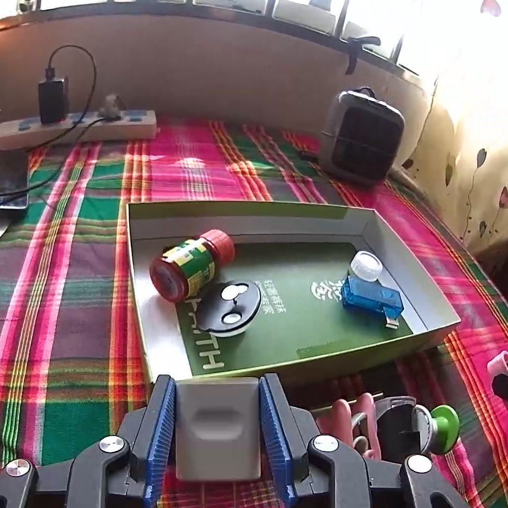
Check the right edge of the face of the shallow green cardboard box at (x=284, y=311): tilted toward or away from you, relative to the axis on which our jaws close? Away.
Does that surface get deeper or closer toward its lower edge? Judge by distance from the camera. Closer.
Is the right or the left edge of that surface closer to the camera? Left.
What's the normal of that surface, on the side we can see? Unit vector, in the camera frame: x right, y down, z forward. (0.25, -0.75, -0.61)
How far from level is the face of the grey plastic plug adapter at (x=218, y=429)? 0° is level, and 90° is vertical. 34°.
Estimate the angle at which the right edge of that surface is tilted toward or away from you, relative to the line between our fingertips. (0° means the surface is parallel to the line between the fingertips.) 2° toward.
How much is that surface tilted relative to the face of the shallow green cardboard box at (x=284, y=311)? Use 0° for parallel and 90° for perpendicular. 34°.
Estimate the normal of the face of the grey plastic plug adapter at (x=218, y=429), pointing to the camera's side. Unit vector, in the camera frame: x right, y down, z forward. (0.11, -0.30, -0.95)
